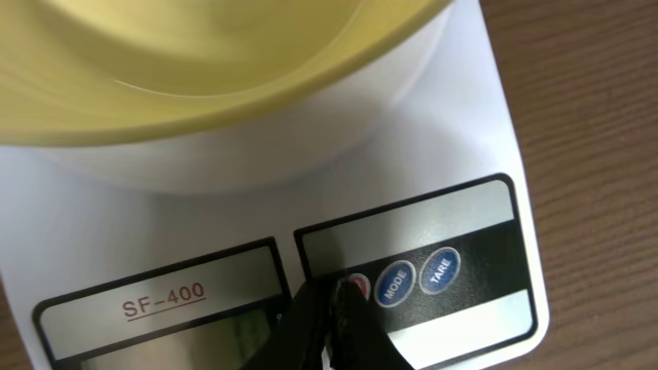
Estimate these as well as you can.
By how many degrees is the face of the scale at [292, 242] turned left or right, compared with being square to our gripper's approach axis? 7 degrees right.
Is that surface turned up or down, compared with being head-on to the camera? Down.
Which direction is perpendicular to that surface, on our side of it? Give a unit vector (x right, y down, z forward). [0.10, 0.07, -0.99]
